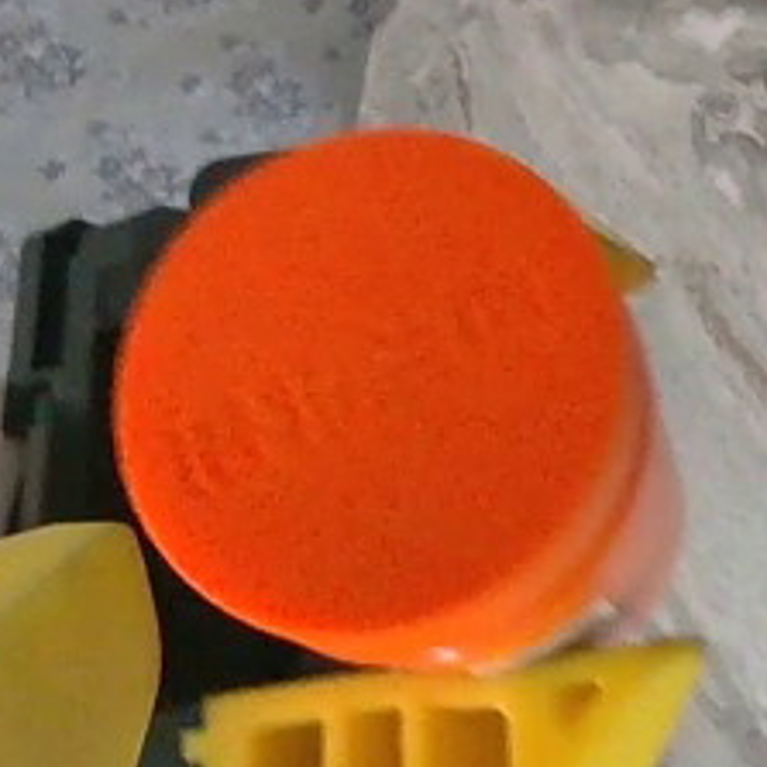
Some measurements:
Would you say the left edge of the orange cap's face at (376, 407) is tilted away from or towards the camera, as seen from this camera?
Away from the camera
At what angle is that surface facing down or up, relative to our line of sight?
Up by 12°
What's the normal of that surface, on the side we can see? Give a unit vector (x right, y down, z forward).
[-0.24, -0.21, -0.95]
